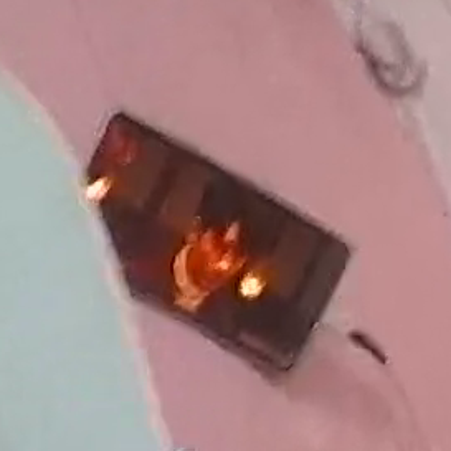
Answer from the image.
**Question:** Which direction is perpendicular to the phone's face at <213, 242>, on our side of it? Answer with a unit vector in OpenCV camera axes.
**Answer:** x=0.28, y=0.17, z=-0.94

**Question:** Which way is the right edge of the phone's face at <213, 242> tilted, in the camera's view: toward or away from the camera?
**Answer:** away

